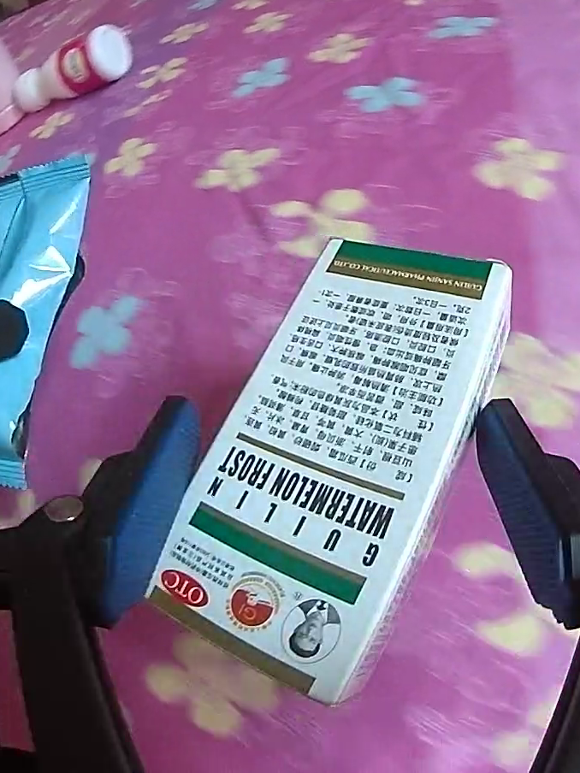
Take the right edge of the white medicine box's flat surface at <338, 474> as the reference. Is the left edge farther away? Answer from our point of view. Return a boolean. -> True
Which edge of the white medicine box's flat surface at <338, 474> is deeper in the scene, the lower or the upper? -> Upper.
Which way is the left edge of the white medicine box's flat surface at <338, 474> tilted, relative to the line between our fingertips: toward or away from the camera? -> Away.
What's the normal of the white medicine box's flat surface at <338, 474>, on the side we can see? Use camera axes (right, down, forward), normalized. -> [-0.34, -0.38, -0.86]
